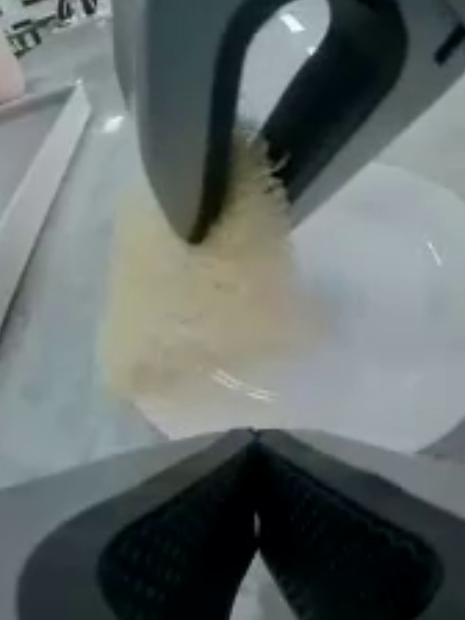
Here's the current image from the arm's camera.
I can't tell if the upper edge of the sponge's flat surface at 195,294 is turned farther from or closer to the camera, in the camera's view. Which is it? farther from the camera
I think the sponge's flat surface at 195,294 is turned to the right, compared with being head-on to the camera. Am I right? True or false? false
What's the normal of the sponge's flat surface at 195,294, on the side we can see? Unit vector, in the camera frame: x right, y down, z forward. (-0.24, -0.16, -0.96)
